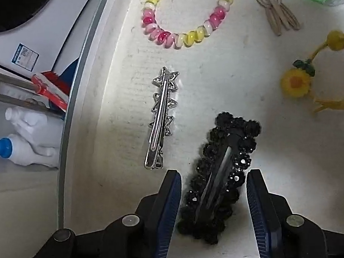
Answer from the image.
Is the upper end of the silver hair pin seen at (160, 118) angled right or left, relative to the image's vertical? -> right
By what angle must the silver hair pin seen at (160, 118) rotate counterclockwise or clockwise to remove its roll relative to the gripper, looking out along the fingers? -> turn it 8° counterclockwise
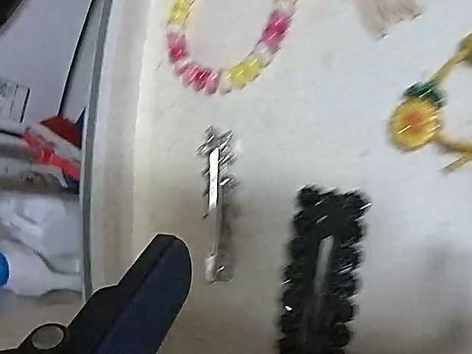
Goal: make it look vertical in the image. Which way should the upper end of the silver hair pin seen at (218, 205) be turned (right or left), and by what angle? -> turn it 1° right
